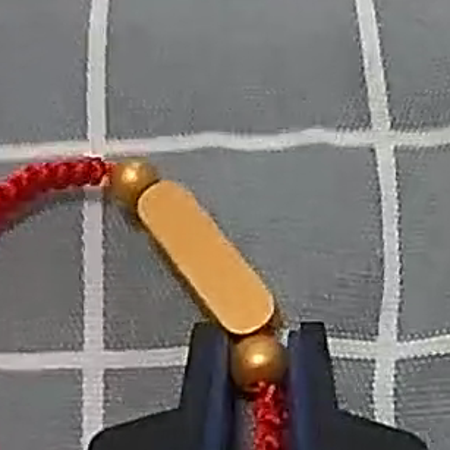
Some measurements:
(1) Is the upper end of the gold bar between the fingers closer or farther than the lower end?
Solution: farther
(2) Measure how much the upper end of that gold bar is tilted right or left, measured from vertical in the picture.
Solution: 39° left
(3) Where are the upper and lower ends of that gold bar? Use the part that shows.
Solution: (148,187) and (263,332)
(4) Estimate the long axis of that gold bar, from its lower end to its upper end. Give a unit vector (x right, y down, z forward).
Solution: (-0.55, -0.66, 0.51)
